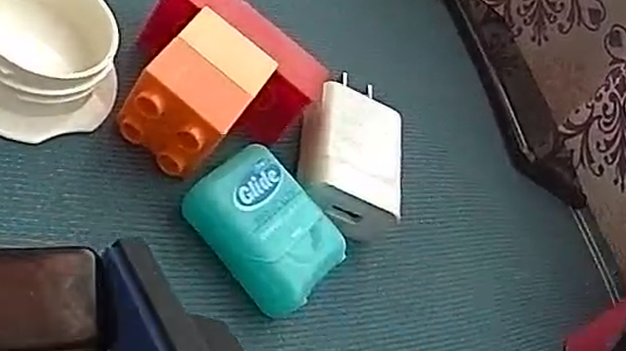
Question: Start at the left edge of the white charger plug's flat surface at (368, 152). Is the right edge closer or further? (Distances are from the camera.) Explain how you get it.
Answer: Normal (right, down, forward): [0.53, -0.49, -0.69]
Result: further

